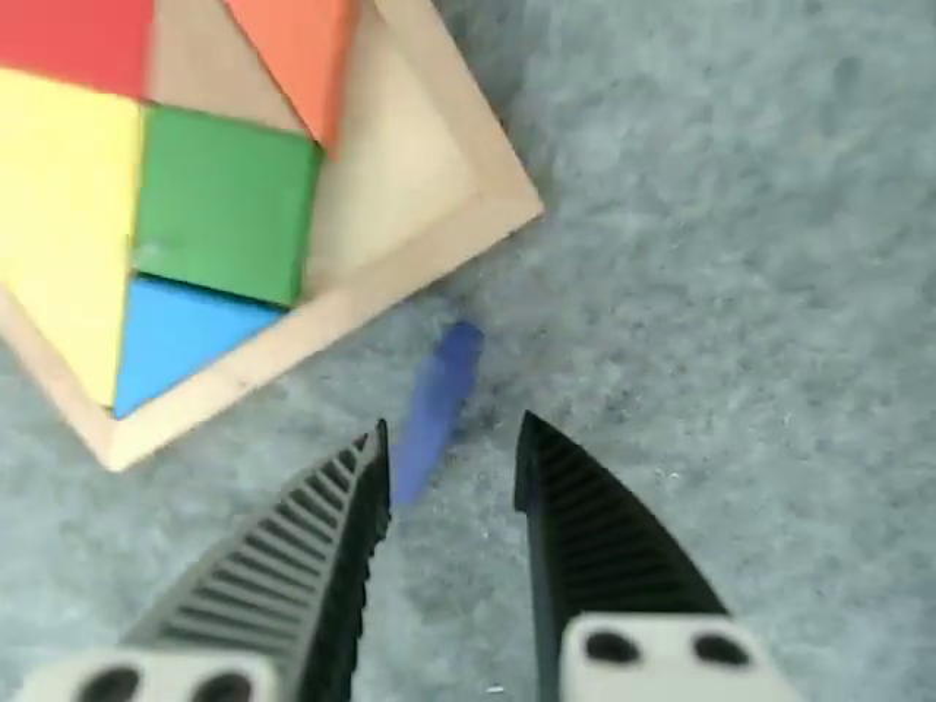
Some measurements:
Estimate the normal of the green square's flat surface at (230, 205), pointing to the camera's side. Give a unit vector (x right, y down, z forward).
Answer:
[-0.02, 0.24, -0.97]
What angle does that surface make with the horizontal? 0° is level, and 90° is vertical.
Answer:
0 degrees
